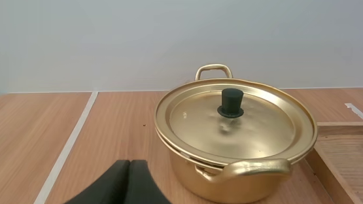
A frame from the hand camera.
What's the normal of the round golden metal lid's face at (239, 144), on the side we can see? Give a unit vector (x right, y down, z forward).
x=0.01, y=-0.86, z=-0.50
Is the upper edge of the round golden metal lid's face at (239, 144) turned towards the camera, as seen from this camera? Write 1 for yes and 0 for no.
0
